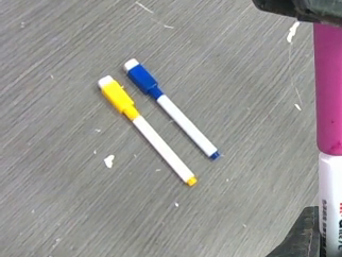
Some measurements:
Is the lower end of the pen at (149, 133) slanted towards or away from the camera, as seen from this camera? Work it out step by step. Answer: Ends: lower (193, 184); upper (101, 78)
Axis, upper to lower (right, down, forward): (0.62, 0.77, -0.16)
Result: Towards the camera.
